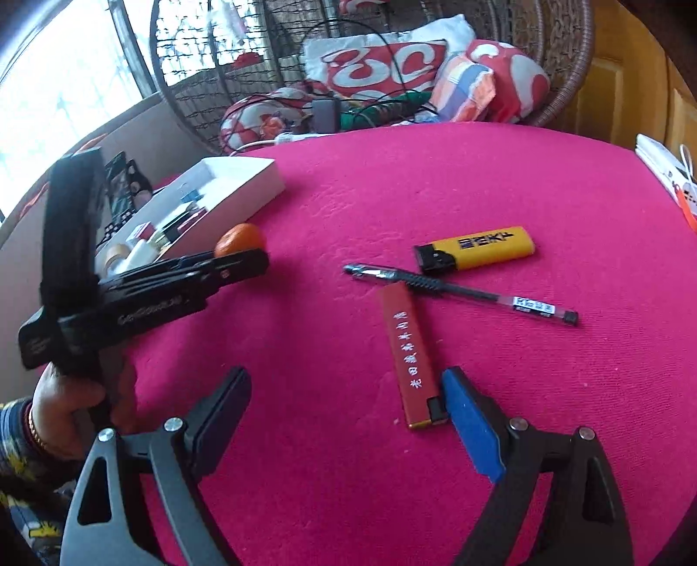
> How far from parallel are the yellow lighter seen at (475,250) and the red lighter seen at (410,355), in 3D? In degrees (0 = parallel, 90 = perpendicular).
87 deg.
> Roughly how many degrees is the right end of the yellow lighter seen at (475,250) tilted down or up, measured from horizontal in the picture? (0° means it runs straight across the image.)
12 deg up.
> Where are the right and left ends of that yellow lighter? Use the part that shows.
(533,238) and (417,263)
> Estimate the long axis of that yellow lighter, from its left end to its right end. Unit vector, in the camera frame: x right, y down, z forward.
x=0.96, y=-0.22, z=-0.15
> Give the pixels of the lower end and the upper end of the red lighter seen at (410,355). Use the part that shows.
(427,426) and (391,284)
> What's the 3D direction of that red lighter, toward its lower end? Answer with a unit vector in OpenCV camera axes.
x=0.12, y=0.74, z=-0.66
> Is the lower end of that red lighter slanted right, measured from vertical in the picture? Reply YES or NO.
YES
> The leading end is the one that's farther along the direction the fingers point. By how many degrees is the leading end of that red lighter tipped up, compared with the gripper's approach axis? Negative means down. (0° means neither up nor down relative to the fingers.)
36
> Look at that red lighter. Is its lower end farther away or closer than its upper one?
Closer.
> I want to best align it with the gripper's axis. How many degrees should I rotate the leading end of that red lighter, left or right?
Turn it 8 deg right.
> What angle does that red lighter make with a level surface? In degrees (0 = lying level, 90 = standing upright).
1 deg.
